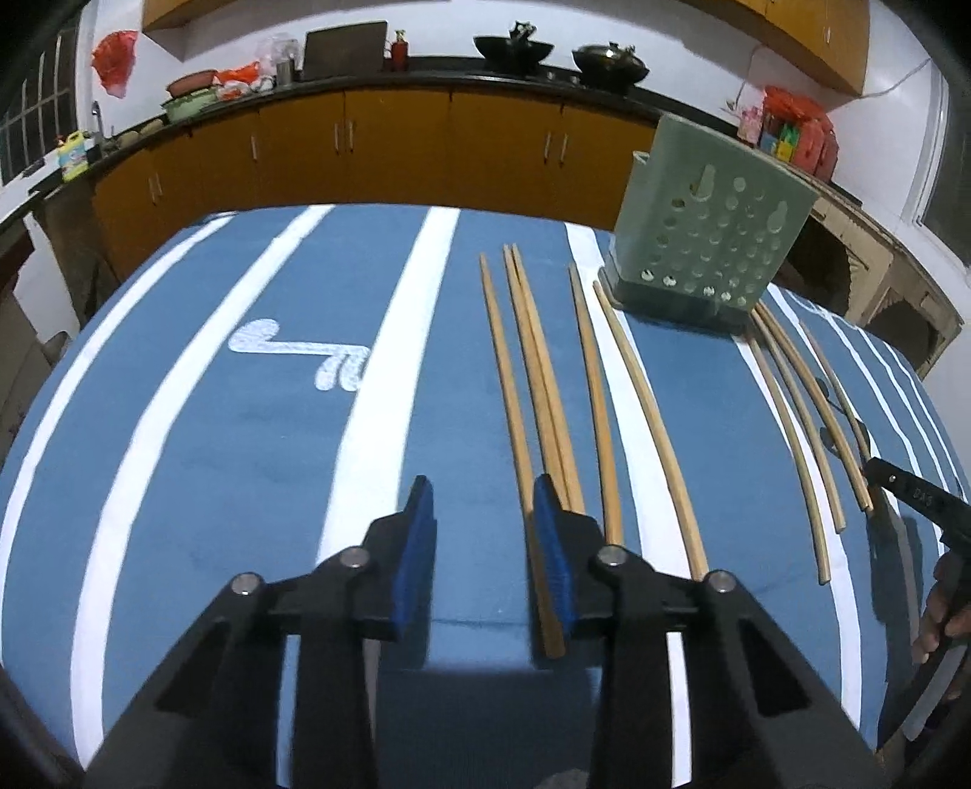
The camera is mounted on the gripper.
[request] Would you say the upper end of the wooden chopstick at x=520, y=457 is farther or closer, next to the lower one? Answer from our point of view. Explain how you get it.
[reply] Ends: upper x=482, y=254; lower x=552, y=659
Axis, lower to upper (right, down, forward): [-0.10, -0.77, 0.63]
Result: Farther
